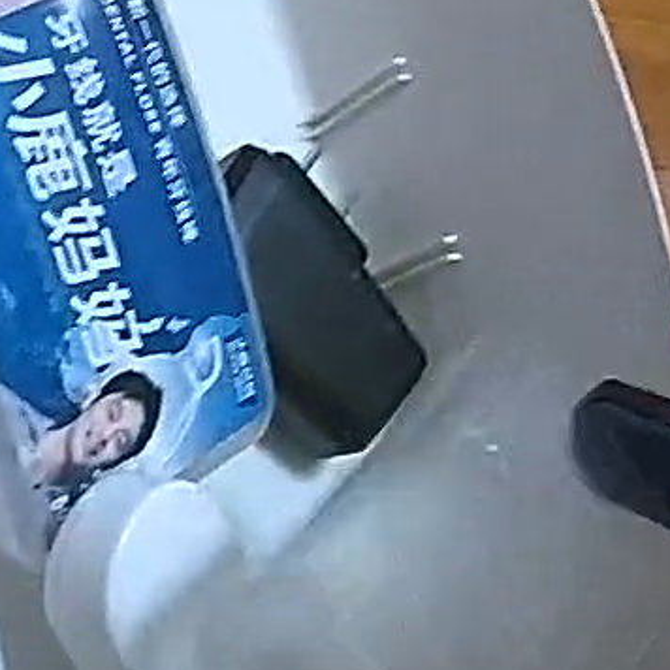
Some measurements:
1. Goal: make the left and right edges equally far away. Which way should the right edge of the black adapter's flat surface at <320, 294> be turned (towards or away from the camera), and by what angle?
Turn it 36 deg towards the camera
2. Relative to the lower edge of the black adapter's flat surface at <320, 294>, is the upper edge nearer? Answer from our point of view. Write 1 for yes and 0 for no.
0
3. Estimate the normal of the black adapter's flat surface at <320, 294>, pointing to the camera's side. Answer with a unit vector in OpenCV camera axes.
(0.59, -0.15, -0.79)
